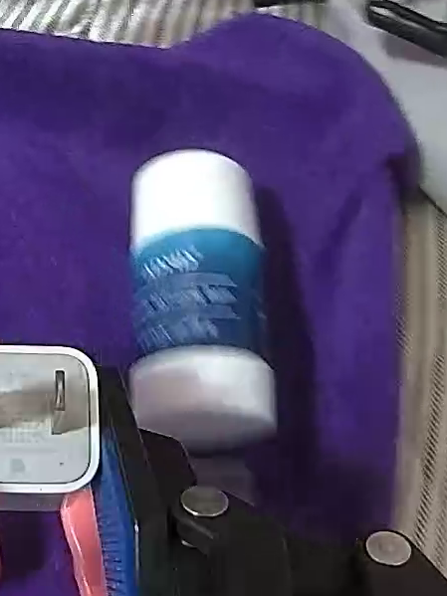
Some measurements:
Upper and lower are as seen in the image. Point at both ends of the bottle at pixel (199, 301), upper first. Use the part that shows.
(196, 148) and (195, 454)
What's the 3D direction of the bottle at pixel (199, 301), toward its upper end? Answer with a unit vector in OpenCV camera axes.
x=-0.02, y=-0.89, z=0.45
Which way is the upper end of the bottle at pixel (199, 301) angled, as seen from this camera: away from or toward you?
Away.
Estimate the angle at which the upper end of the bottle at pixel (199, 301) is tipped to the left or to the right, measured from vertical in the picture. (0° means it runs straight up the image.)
0°.
